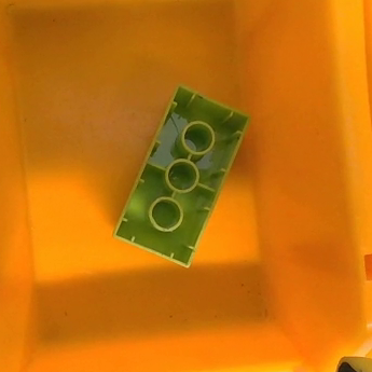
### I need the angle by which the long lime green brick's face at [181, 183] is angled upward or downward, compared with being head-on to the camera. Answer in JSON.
{"direction": "up", "degrees": 7}

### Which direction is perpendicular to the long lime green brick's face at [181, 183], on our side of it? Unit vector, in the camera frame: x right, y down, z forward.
x=0.12, y=-0.12, z=-0.99

